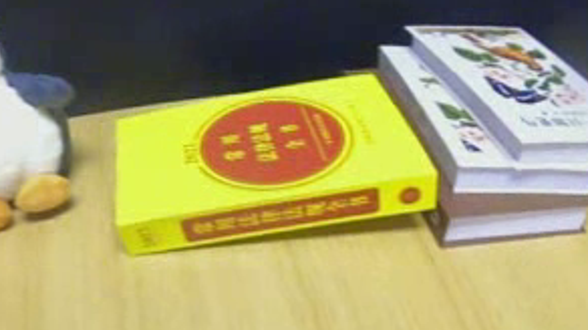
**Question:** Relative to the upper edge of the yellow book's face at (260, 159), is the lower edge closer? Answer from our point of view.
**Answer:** Yes.

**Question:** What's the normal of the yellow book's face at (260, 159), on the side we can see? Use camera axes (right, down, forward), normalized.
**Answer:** (-0.09, -0.78, -0.62)

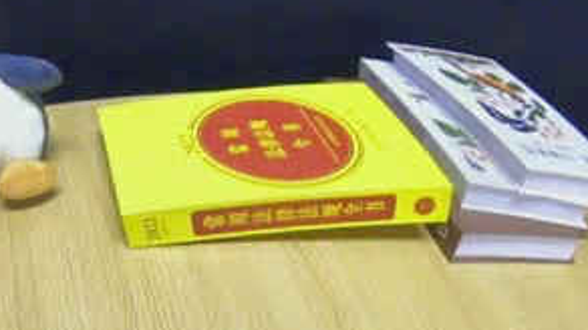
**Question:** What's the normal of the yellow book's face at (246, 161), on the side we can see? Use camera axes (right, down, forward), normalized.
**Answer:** (0.02, -0.80, -0.60)

